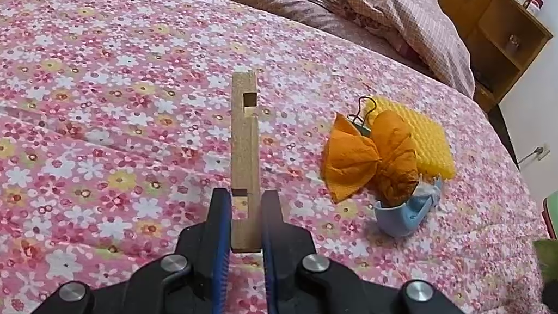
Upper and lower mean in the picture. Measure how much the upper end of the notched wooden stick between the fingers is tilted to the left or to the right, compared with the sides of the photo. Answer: 2° to the left
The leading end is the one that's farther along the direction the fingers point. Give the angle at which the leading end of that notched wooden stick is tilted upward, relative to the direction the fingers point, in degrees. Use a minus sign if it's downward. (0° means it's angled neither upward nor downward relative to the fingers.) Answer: 42
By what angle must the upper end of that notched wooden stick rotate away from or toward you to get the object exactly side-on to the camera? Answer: turn it 26° toward me
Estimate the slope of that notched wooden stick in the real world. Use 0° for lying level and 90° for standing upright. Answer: 13°
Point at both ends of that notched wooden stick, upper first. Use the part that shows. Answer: (243, 70) and (248, 253)
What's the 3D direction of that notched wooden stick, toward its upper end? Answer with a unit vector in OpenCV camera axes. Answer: (-0.07, -0.90, 0.42)
